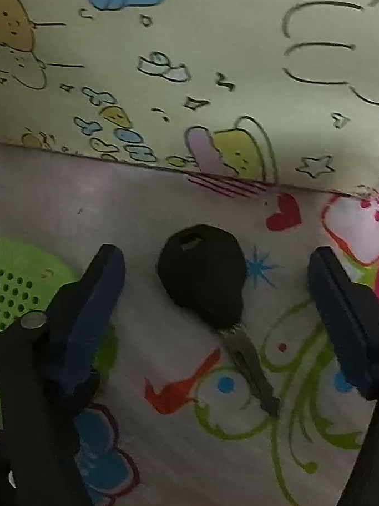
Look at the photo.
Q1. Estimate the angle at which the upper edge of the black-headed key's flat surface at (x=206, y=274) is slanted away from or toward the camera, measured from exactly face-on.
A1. 14 deg away

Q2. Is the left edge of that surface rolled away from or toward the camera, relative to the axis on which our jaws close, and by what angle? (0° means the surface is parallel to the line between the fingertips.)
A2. 0 deg

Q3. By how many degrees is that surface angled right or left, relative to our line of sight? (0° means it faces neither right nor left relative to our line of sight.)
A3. 2 deg left

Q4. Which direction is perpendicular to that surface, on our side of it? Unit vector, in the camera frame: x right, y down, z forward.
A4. [-0.08, -0.30, -0.95]

